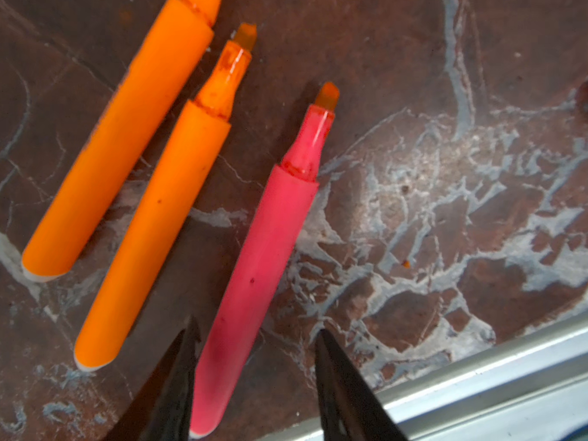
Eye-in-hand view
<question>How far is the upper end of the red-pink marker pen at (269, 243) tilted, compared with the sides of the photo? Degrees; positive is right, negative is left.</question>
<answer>22</answer>
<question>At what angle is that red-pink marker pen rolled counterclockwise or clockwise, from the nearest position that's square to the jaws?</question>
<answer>22° clockwise</answer>
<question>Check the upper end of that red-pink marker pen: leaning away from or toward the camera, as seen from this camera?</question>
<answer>Toward</answer>
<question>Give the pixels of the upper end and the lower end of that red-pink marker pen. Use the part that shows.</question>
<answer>(333, 83) and (192, 437)</answer>
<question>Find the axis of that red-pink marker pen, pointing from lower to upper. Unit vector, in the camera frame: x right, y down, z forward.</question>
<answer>[0.39, -0.88, -0.25]</answer>
